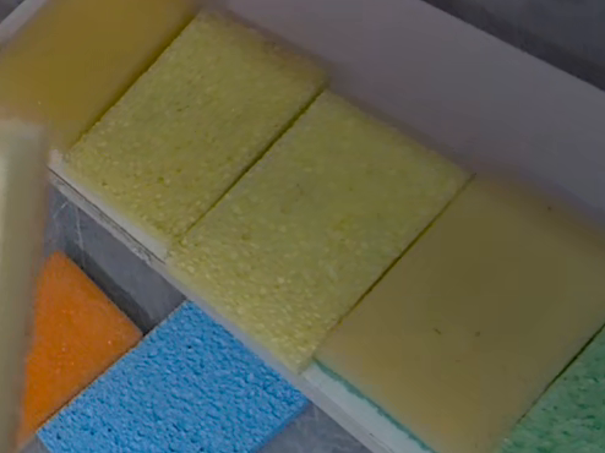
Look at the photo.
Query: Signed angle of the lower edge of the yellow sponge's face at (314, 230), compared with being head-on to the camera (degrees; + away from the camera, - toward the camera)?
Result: -28
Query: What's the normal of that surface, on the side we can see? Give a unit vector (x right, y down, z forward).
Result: x=0.11, y=-0.47, z=-0.88
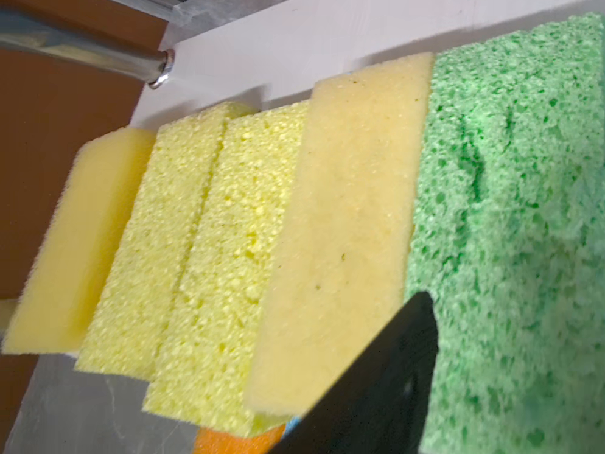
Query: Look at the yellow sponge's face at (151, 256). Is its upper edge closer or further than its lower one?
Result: further
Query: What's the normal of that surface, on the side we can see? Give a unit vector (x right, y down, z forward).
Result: x=-0.83, y=-0.13, z=-0.54
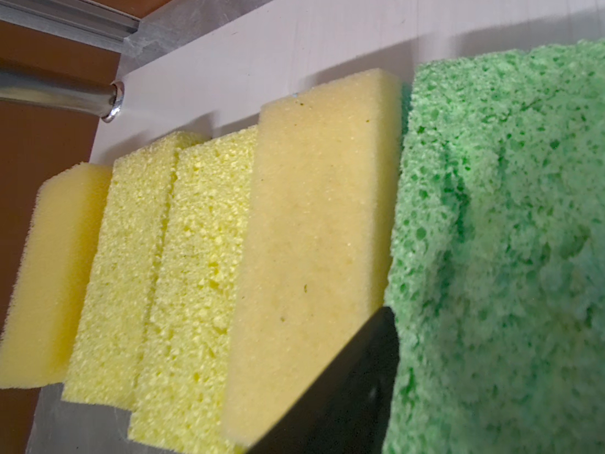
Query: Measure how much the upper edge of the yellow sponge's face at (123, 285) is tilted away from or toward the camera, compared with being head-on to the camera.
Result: 4° away
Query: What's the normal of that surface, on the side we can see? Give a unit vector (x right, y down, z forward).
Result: x=-0.82, y=-0.04, z=-0.57
